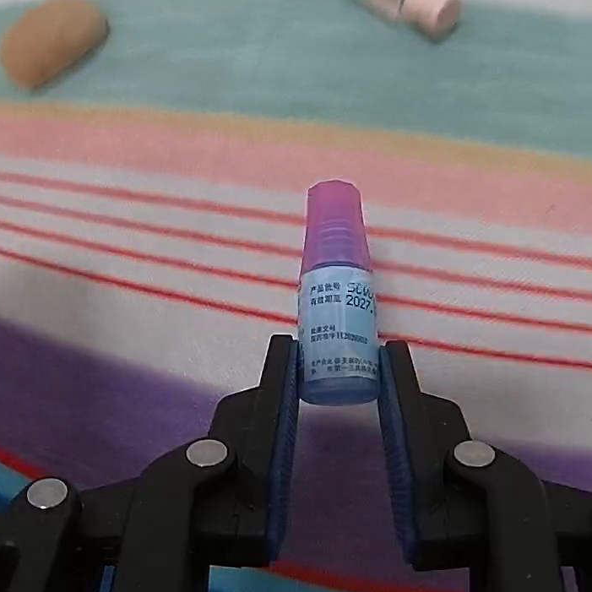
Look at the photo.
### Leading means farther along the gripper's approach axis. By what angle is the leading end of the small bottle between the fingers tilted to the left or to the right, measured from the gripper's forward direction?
1° left

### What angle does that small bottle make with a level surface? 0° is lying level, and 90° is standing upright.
13°

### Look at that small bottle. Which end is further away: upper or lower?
Upper

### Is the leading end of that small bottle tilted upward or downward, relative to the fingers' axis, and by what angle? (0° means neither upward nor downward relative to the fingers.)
35° up

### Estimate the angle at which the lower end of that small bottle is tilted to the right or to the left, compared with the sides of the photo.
2° right

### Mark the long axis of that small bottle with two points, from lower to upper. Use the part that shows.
<339, 403> and <333, 181>

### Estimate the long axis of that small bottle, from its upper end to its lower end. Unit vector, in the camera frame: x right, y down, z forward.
(-0.02, 0.85, -0.52)

